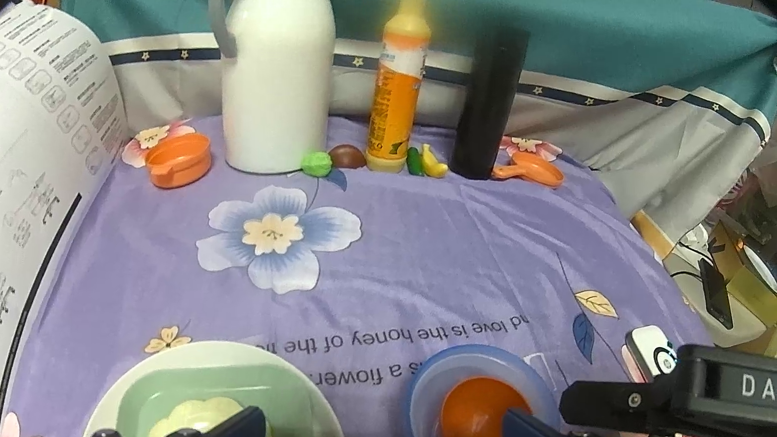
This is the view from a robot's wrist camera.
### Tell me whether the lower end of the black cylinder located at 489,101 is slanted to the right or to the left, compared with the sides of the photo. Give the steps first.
Ends: lower 470,179; upper 505,24
Result: to the left

